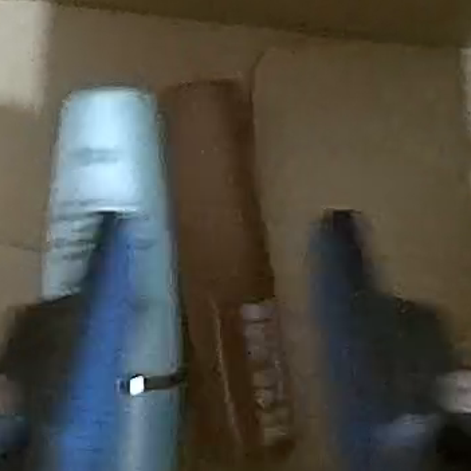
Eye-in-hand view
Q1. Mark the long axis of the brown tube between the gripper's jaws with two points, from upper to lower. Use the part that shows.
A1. <197, 81> and <248, 463>

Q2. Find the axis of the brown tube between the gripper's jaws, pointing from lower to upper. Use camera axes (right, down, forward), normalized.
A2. [-0.13, -0.99, 0.04]

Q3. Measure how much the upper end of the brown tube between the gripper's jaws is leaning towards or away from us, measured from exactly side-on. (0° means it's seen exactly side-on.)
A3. 0°

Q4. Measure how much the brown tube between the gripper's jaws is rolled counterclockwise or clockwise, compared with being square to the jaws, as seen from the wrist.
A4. 9° counterclockwise

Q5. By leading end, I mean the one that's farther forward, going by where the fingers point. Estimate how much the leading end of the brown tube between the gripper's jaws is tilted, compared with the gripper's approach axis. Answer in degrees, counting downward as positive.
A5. -58

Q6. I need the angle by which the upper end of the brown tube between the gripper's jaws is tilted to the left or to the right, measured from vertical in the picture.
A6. 8° to the left

